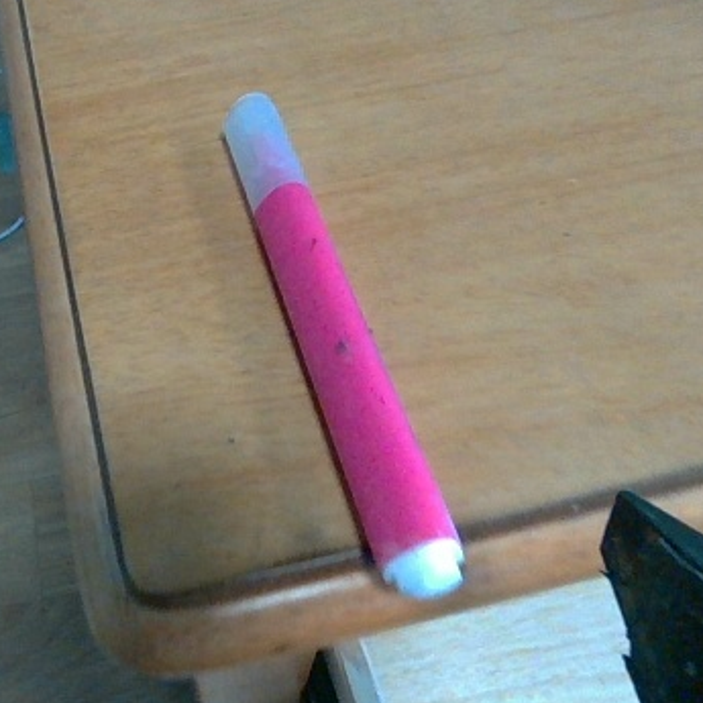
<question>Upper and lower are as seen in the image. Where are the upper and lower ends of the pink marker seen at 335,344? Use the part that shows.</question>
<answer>241,97 and 431,597</answer>
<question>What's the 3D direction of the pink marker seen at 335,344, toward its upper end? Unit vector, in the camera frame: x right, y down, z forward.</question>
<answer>[-0.30, -0.78, 0.55]</answer>
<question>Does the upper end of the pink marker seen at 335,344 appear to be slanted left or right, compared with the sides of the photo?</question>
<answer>left</answer>
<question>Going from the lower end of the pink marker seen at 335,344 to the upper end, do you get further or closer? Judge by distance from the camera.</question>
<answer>further</answer>
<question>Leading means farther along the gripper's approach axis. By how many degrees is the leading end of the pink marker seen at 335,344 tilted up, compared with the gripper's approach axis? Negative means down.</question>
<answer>24</answer>
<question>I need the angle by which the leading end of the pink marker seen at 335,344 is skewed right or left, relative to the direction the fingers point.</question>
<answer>left by 12 degrees</answer>
